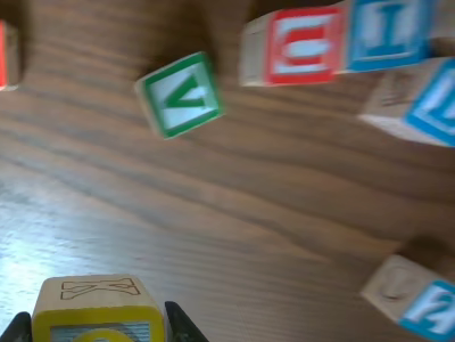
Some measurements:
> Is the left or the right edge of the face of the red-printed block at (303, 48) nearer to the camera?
Left.
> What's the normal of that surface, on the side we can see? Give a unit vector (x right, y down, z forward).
(0.28, 0.22, -0.93)
